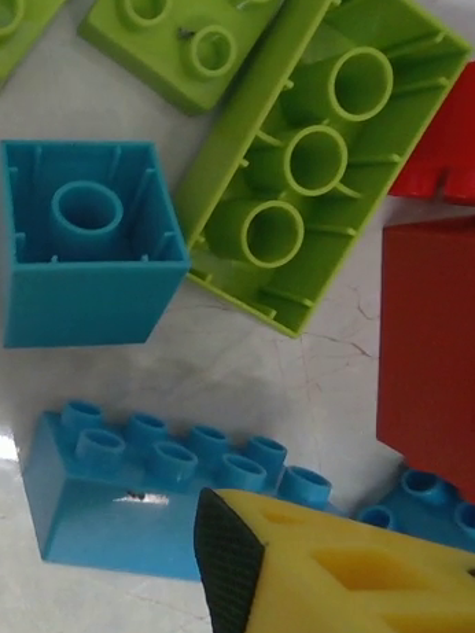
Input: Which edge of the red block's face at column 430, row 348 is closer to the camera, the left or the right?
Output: right
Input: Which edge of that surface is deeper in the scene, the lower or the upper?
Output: lower
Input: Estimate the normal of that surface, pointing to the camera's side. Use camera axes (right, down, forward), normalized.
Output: (-0.87, 0.16, -0.47)
